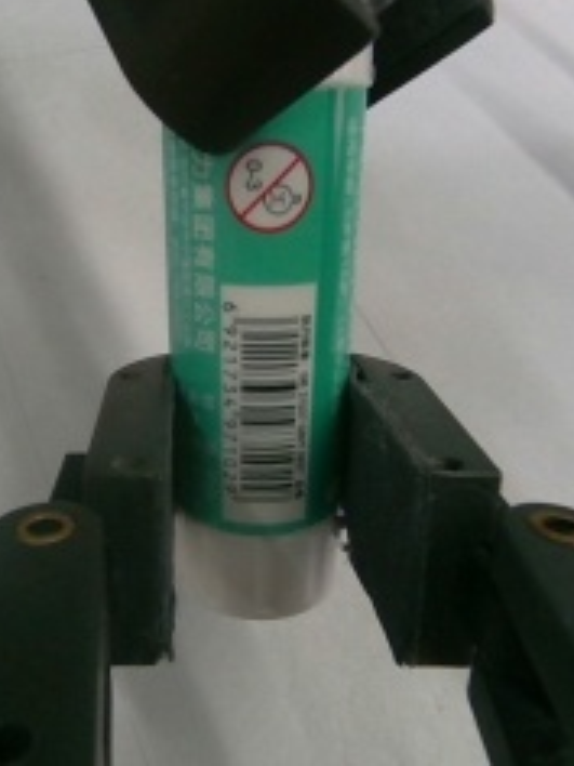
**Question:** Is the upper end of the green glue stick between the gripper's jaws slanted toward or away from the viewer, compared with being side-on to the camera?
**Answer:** toward the viewer

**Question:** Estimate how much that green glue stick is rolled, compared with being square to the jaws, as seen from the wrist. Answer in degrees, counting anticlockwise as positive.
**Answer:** 0

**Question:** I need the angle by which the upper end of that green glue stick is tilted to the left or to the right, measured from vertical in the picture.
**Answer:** to the right by 2°

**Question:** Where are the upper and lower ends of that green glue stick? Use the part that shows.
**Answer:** (276, 51) and (254, 617)

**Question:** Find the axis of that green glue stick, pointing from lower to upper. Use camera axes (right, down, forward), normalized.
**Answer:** [0.05, -0.95, -0.29]

